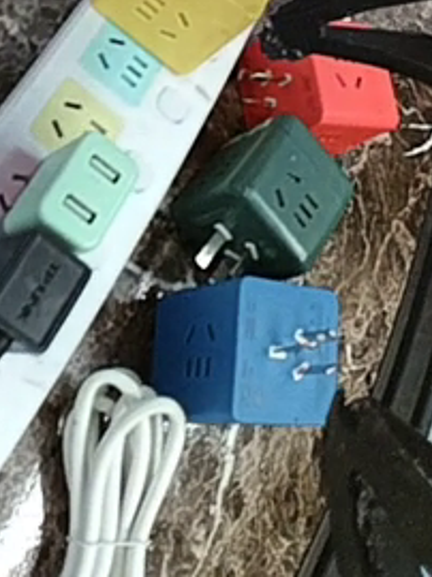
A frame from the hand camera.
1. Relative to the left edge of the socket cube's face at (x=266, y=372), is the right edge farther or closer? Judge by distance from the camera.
Farther
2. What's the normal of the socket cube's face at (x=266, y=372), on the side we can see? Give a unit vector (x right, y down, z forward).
x=0.61, y=-0.12, z=-0.78
